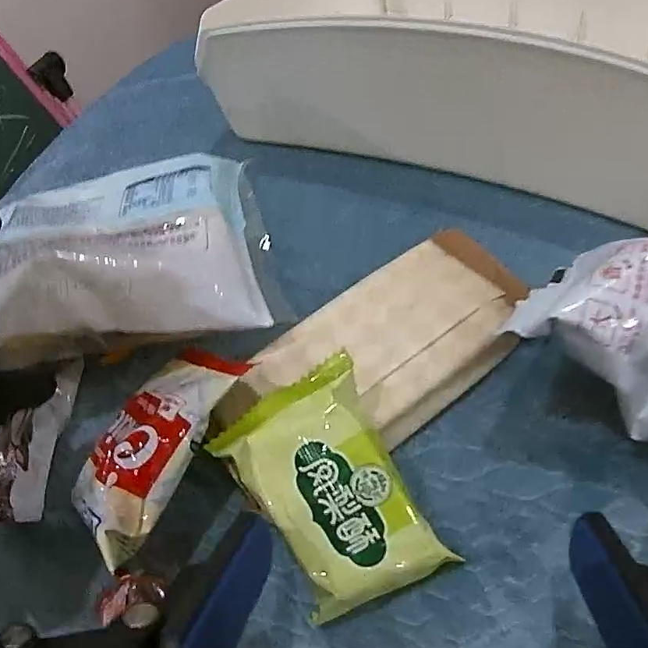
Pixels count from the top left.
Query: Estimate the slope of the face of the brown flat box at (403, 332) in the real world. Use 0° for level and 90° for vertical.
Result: 2 degrees
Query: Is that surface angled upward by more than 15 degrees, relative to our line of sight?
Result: yes
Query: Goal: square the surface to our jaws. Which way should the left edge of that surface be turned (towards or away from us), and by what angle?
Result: turn it 5 degrees towards us
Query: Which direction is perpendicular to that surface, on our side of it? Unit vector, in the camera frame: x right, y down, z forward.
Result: [-0.24, -0.59, -0.77]
